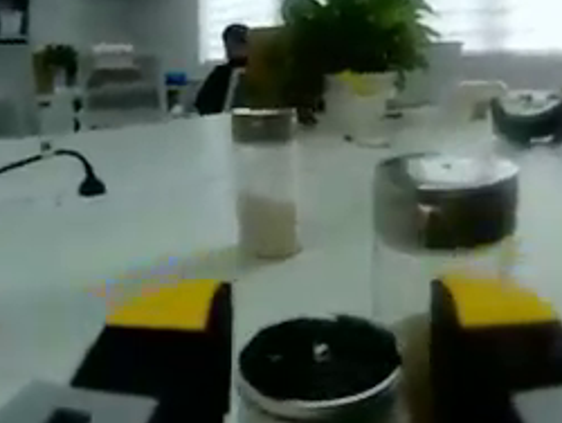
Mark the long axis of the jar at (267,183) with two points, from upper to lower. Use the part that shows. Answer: (264,108) and (272,257)
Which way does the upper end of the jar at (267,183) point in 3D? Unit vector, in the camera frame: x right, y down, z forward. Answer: x=-0.04, y=-0.94, z=-0.34
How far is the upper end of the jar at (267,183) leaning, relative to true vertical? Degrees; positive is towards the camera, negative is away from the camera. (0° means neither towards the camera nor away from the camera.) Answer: 1
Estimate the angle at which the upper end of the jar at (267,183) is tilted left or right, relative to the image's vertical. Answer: 3 deg left
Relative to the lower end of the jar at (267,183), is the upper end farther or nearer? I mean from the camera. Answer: Nearer
